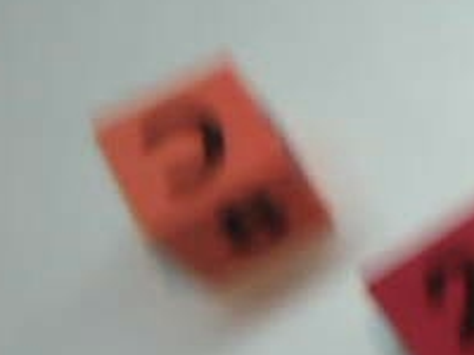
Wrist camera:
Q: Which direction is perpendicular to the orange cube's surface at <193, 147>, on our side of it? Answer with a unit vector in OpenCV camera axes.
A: (-0.35, -0.45, -0.82)
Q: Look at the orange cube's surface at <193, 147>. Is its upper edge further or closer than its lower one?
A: Further
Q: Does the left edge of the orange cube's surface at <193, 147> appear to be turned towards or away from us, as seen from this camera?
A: Away
